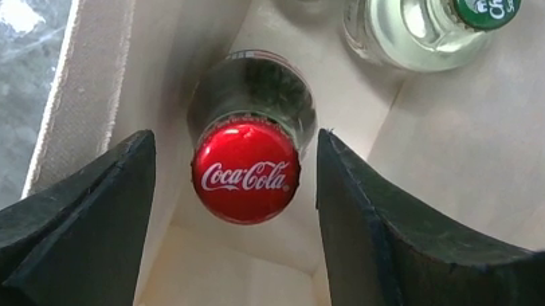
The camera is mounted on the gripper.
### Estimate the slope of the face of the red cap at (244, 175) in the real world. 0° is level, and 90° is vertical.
1 degree

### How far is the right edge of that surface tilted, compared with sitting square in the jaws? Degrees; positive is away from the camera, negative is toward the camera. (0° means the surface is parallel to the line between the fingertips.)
1

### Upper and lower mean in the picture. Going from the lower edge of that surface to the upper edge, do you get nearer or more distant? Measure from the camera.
nearer

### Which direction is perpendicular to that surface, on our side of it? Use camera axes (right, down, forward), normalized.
(0.04, 0.18, -0.98)

